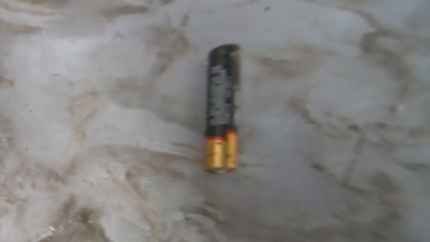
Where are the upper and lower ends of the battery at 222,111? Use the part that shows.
223,44 and 221,171

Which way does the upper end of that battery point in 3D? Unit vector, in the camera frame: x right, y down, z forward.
x=-0.06, y=-0.95, z=0.30

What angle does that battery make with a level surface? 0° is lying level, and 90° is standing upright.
2°

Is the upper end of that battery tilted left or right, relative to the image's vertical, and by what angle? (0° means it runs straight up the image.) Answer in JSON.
{"direction": "right", "degrees": 1}

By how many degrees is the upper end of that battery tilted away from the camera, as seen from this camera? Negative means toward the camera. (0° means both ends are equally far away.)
19

